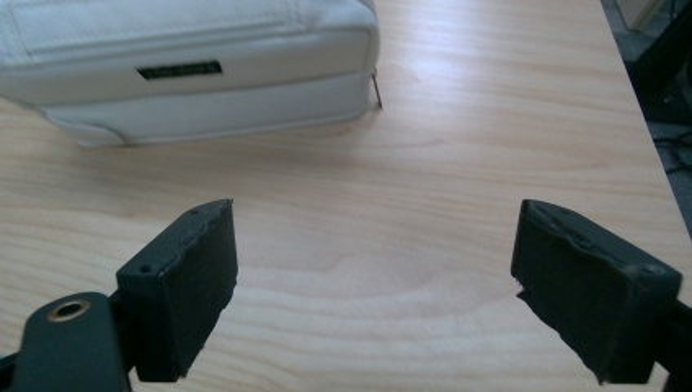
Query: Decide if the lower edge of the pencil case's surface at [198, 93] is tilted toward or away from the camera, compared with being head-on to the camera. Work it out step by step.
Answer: Normal (right, down, forward): (0.13, 0.93, -0.36)
Result: away
